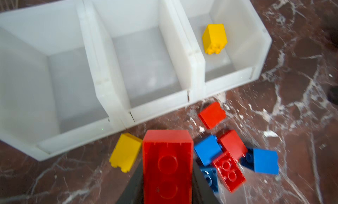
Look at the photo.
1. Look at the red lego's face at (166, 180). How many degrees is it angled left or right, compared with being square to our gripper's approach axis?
Left by 1°
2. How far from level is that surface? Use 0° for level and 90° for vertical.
15°
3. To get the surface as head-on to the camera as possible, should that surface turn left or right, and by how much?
Turn it right by 1°
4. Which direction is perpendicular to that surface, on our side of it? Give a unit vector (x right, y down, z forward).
[0.00, 0.07, -1.00]
